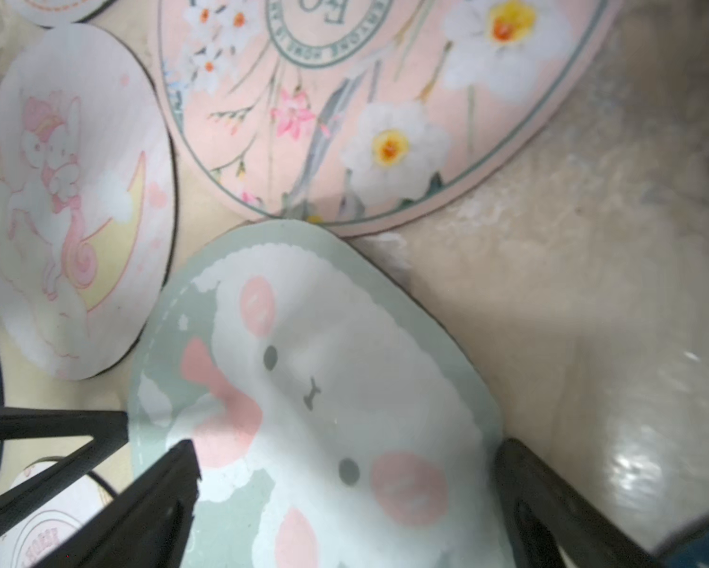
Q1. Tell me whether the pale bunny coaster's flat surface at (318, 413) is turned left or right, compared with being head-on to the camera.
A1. Left

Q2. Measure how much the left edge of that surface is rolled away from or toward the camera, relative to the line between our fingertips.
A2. Away from the camera by 23 deg

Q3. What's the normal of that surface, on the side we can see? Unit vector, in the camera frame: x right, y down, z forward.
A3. x=-0.37, y=0.06, z=-0.93

